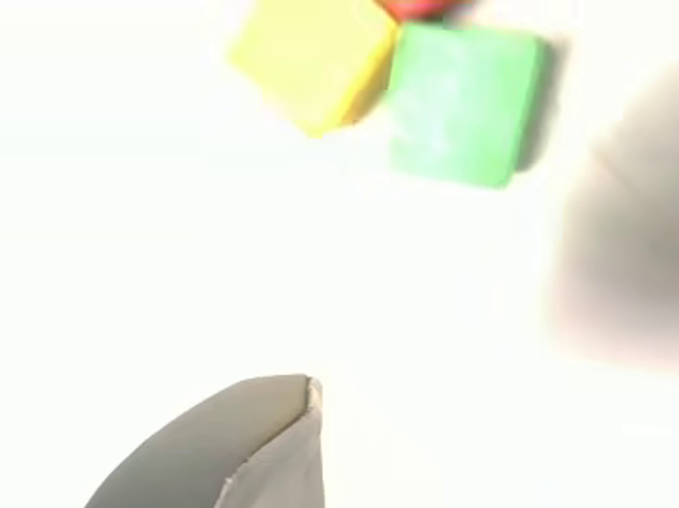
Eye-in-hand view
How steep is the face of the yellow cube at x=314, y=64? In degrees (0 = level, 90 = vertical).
7°.
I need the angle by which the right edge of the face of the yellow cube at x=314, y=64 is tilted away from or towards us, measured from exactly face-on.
17° towards.
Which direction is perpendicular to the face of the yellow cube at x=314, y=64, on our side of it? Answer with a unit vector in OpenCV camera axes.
x=-0.26, y=0.12, z=-0.96
